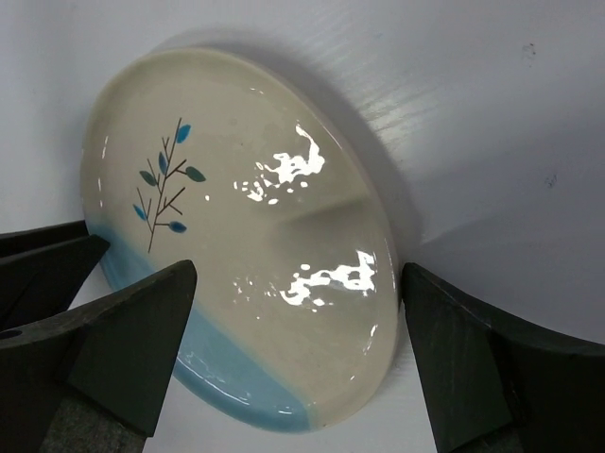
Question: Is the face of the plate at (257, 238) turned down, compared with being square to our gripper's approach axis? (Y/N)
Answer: N

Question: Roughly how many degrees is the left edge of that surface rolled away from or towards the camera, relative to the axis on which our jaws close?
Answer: away from the camera by 28 degrees

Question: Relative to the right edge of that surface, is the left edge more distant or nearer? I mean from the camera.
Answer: more distant

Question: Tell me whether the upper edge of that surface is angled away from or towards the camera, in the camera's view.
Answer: towards the camera

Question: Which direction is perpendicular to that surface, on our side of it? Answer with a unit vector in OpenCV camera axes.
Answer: x=-0.50, y=0.31, z=-0.81

